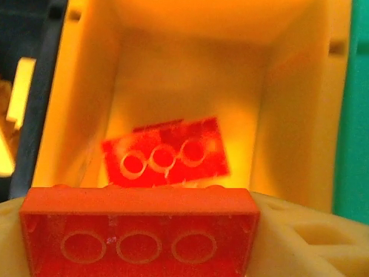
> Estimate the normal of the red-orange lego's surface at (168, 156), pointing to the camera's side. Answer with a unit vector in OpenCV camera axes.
x=0.04, y=-0.01, z=-1.00
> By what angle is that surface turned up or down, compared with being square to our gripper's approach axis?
up by 33 degrees
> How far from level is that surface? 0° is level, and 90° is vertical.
0 degrees
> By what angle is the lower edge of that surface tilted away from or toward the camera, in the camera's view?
away by 3 degrees
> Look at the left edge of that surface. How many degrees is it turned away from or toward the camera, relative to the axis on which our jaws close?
away by 8 degrees
